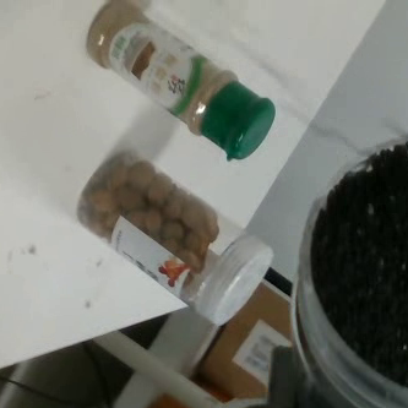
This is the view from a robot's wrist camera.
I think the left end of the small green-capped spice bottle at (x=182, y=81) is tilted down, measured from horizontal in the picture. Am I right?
no
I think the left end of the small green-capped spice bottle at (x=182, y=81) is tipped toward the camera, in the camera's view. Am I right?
no
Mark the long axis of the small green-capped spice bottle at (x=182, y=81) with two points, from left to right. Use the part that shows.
(x=96, y=15) and (x=262, y=141)
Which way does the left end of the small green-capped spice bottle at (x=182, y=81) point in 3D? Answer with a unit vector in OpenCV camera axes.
[-0.75, -0.58, 0.31]
